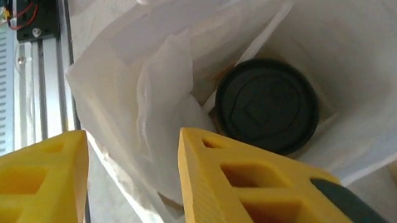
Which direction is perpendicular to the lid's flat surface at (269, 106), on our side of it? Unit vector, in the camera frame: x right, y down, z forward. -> x=-0.15, y=0.06, z=-0.99
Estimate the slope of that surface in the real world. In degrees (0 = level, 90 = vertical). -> 19°
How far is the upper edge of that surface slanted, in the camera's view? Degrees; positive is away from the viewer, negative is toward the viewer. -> -3
